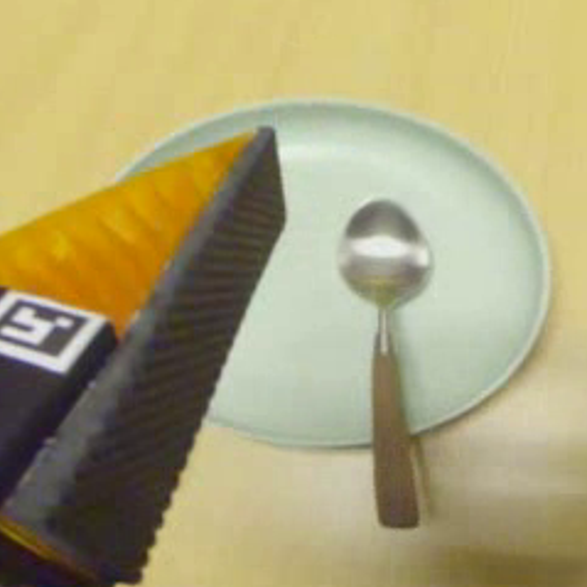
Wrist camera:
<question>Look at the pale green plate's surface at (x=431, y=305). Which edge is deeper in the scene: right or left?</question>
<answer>The left edge.</answer>
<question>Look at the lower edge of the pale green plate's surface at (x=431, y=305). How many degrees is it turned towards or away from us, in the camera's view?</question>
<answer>16° towards us.</answer>
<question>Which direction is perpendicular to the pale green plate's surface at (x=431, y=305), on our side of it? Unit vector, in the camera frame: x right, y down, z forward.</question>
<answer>[-0.27, -0.30, -0.92]</answer>
